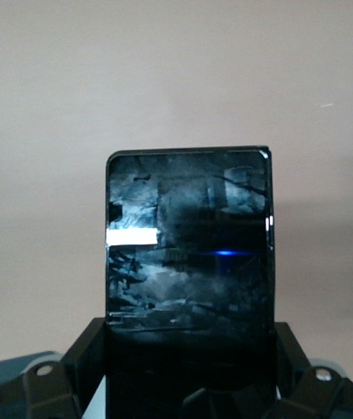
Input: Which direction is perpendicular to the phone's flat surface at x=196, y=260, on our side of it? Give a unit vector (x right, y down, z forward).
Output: x=-0.22, y=-0.09, z=-0.97
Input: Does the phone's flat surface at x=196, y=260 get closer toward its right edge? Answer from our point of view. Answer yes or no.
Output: yes
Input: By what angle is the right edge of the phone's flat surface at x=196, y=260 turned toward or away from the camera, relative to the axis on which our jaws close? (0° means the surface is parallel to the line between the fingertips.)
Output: toward by 6°
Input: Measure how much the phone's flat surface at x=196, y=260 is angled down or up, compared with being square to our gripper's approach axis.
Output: up by 12°
